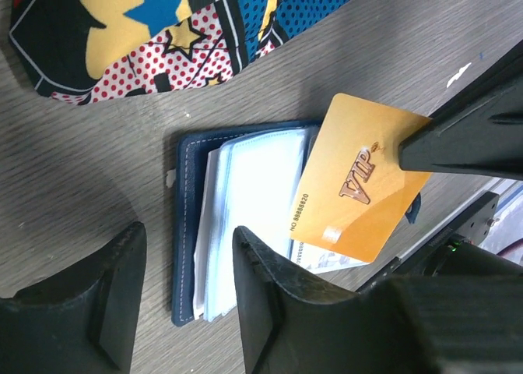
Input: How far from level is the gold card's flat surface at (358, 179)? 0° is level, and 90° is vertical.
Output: 46 degrees
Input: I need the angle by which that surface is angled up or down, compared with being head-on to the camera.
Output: down by 28 degrees
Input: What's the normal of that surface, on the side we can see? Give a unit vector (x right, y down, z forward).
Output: [-0.10, 0.48, -0.87]
